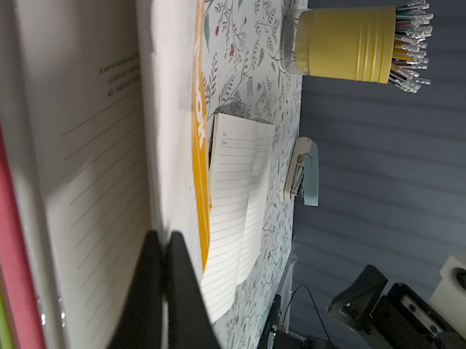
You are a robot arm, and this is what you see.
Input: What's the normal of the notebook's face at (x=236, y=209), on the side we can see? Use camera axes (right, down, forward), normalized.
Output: x=0.93, y=0.21, z=-0.29
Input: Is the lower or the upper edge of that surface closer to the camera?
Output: upper
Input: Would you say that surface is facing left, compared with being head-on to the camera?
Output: no
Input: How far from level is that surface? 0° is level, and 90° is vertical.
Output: 1°
